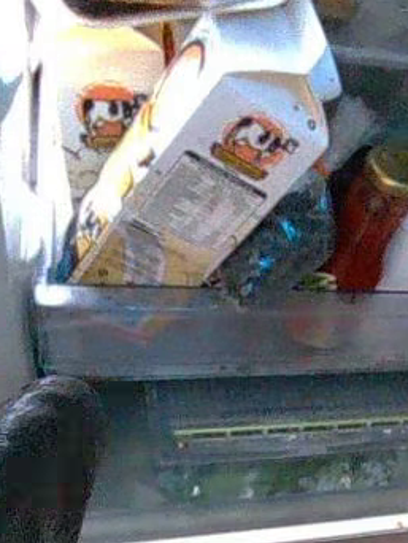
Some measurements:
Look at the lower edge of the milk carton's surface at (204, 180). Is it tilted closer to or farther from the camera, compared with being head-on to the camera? farther
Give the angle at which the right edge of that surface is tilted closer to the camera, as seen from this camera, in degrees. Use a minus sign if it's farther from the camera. -3
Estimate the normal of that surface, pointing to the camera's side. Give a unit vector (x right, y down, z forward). [0.04, 0.70, -0.71]
